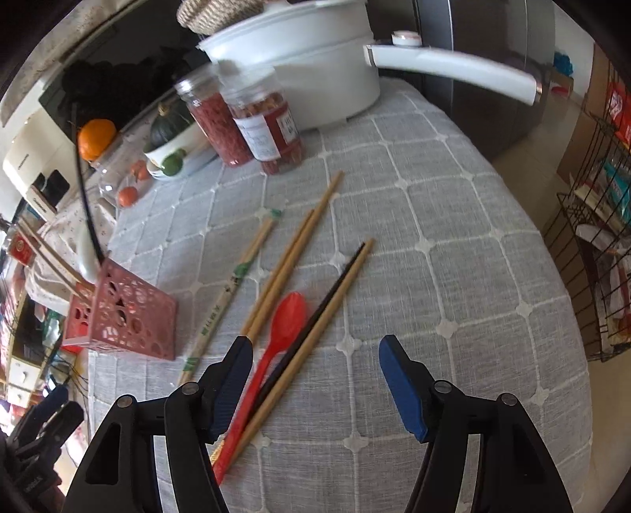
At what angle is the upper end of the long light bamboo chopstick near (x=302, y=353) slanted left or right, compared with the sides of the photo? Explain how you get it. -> Ends: upper (x=373, y=239); lower (x=228, y=462)
Result: right by 33 degrees
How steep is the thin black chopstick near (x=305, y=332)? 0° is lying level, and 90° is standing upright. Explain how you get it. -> Ends: upper (x=364, y=242); lower (x=244, y=418)
Axis, lower to upper (right, down, forward): (0.55, -0.77, 0.32)
Up: (-0.25, -0.47, -0.85)
Result: 3 degrees
